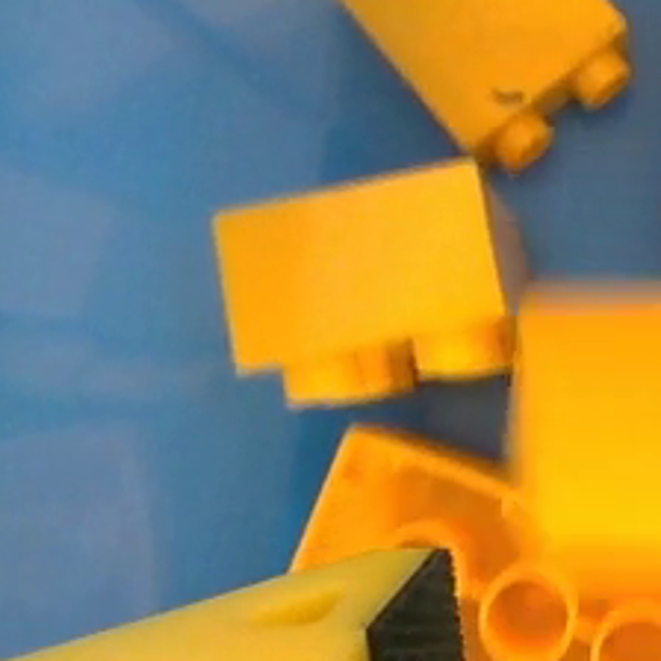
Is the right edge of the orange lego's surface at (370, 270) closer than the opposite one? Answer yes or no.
Yes

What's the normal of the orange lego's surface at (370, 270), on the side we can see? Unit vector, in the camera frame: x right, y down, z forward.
[-0.41, 0.03, -0.91]

